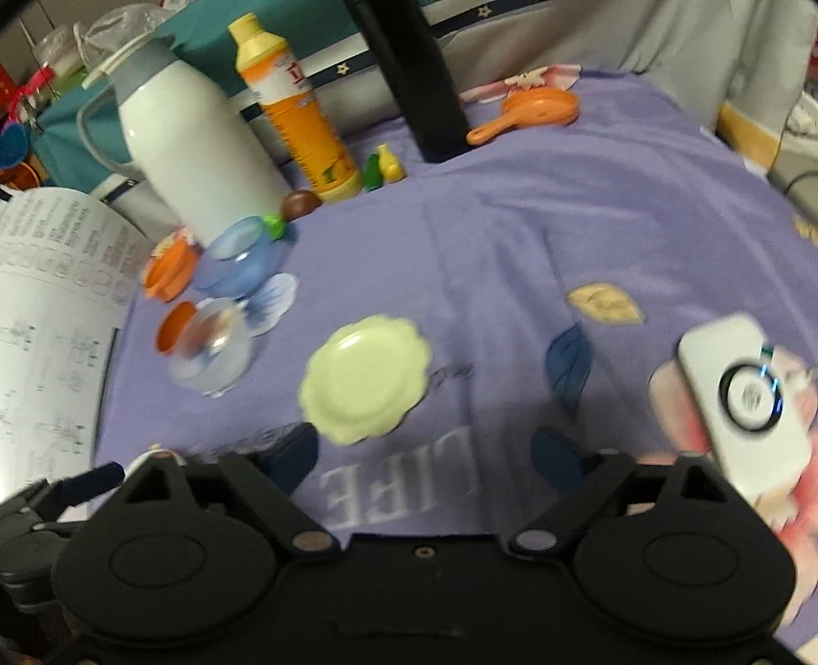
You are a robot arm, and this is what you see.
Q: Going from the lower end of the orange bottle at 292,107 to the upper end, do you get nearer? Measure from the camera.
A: Yep
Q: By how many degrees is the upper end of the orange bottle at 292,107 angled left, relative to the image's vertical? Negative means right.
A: 31
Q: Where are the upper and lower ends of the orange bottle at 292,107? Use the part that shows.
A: 238,18 and 347,200
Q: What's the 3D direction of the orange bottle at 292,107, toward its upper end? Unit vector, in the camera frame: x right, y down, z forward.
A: x=-0.37, y=-0.57, z=-0.73
